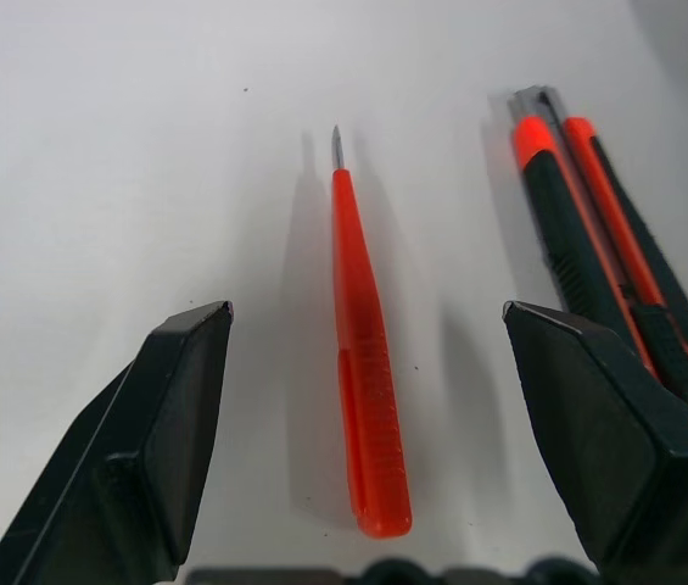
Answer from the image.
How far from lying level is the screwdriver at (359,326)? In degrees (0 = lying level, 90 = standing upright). 3 degrees.
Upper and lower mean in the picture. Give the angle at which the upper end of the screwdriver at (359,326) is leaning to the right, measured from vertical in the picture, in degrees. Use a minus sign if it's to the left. -7
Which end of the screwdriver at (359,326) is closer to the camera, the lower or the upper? Lower.
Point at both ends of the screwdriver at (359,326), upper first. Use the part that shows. (335,127) and (384,537)
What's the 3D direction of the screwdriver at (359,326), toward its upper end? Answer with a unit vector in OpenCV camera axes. (-0.09, -0.88, 0.46)
